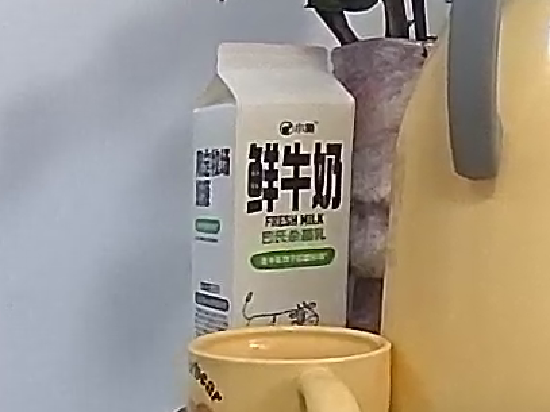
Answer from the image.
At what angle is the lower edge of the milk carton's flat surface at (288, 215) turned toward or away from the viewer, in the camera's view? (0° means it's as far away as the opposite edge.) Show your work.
Normal (right, down, forward): x=0.39, y=0.02, z=-0.92
Result: 2° away from the viewer

